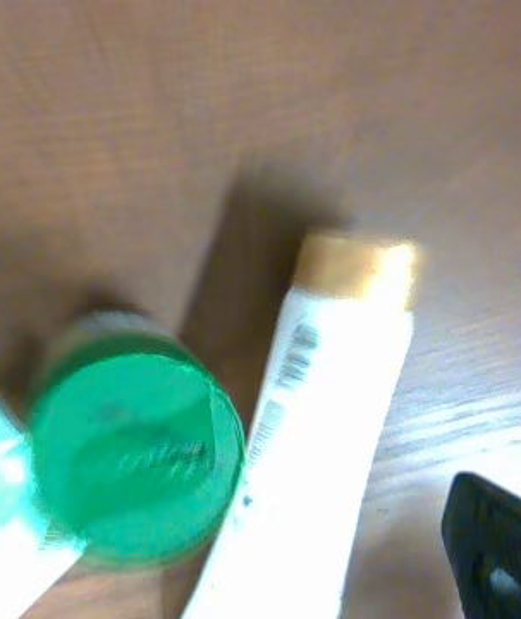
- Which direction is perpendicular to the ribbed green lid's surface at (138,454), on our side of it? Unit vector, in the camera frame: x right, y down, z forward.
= (0.32, 0.13, -0.94)
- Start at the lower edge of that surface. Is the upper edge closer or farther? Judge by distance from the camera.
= closer
